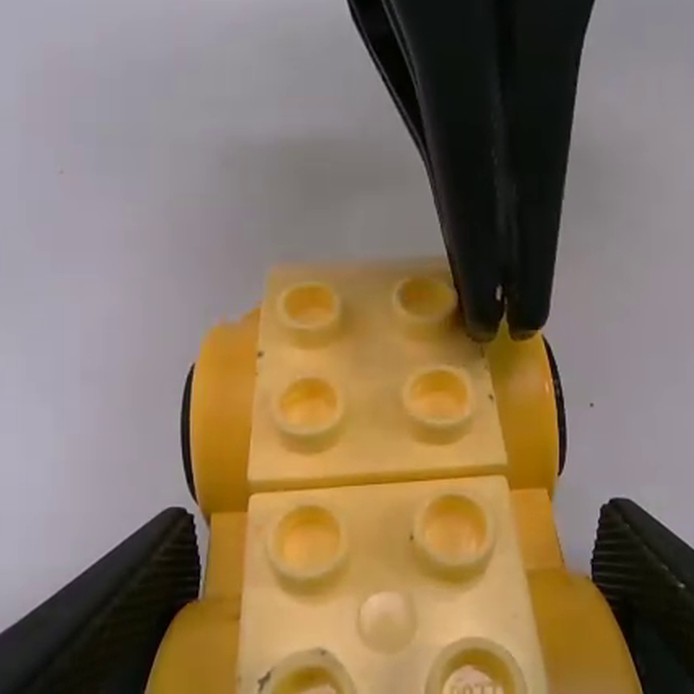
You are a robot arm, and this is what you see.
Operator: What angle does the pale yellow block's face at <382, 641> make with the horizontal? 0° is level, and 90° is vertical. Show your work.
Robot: Normal (right, down, forward): [-0.04, -0.60, -0.80]
Up: [-0.09, -0.60, -0.79]
Result: 3 degrees
